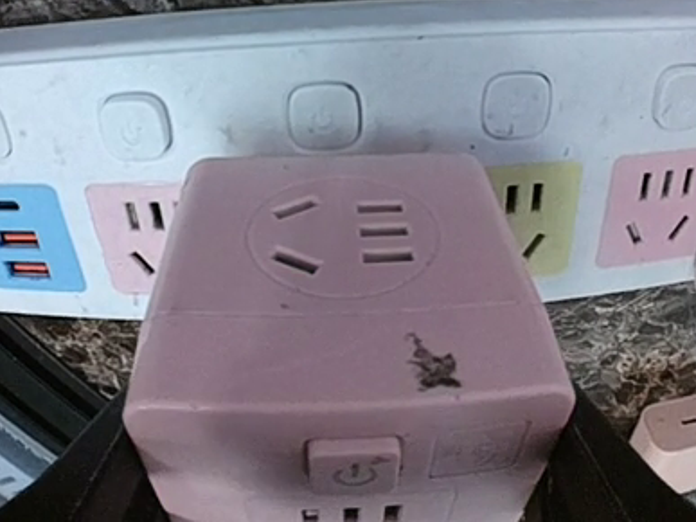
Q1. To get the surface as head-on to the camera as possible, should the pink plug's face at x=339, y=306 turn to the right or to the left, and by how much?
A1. turn it 1° right

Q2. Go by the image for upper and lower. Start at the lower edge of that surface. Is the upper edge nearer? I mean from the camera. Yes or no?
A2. no

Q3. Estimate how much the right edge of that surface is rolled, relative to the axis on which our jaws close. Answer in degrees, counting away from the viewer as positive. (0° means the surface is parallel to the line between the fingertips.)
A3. 1

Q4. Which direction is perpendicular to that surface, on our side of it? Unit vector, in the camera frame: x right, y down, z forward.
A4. [0.00, -0.73, -0.69]

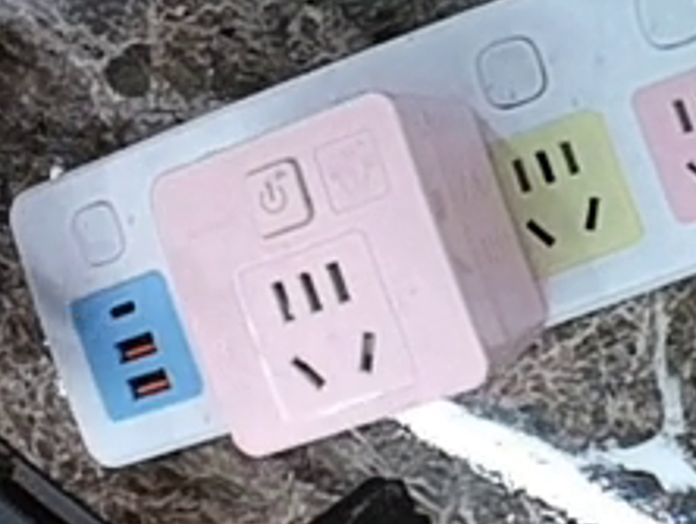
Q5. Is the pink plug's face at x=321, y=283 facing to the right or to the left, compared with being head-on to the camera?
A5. left

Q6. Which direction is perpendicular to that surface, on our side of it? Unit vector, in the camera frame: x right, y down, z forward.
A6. [-0.36, 0.10, -0.93]

